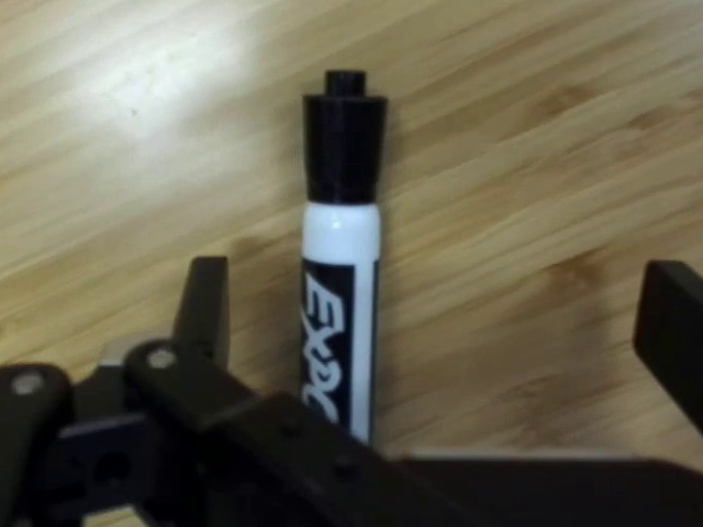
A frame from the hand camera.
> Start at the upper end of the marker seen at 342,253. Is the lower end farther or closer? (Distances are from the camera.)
Farther.
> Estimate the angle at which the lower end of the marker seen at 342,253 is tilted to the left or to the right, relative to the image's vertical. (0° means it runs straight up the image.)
To the left by 1°.
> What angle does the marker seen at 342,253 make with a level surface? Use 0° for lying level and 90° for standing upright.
3°.
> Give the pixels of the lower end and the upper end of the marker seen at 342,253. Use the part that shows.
338,441 and 345,71
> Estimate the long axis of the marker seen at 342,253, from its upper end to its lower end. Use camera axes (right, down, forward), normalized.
x=-0.02, y=0.98, z=0.21
